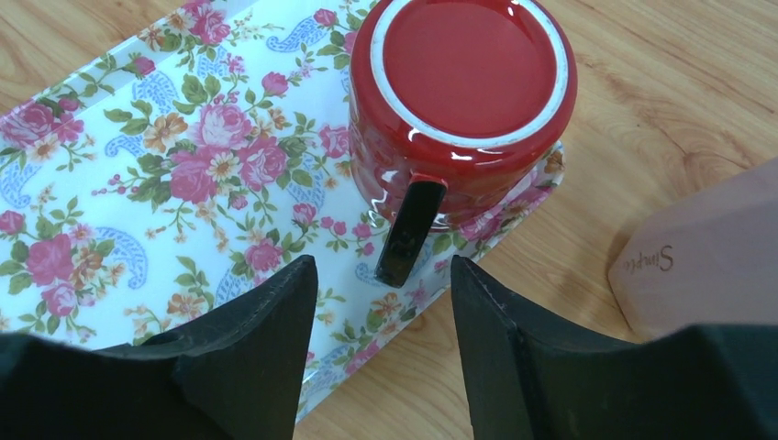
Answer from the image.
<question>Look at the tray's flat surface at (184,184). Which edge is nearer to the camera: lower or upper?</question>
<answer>lower</answer>
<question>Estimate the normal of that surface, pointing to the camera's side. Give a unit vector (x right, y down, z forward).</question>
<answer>x=0.04, y=-0.23, z=-0.97</answer>
